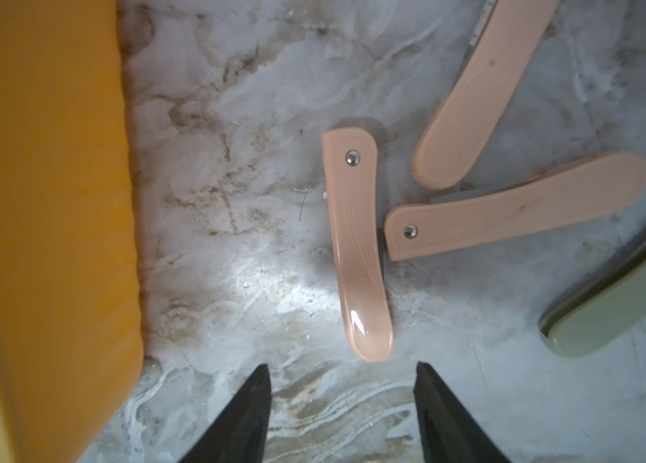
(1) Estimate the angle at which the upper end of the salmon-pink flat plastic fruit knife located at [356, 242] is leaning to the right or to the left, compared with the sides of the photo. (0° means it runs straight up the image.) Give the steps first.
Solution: Ends: upper [341, 128]; lower [371, 361]
Result: Left by 7 deg
